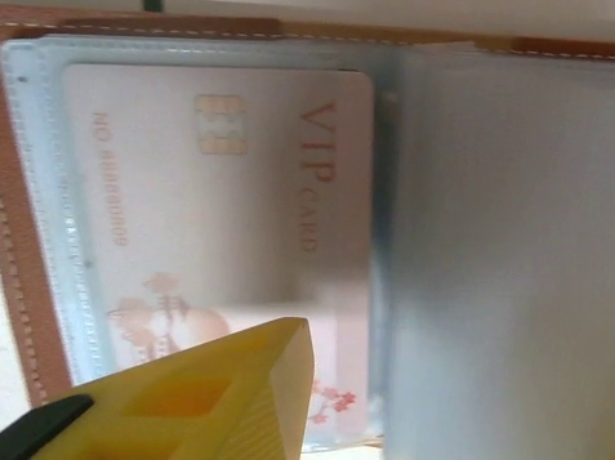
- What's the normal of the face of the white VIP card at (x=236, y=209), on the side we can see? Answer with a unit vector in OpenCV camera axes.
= [-0.15, 0.47, -0.87]
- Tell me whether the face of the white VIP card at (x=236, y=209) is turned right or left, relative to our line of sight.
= left
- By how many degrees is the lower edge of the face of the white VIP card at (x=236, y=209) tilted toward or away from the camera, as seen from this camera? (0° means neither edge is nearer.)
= 27 deg away
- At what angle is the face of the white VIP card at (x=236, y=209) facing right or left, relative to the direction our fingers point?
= 2 deg right
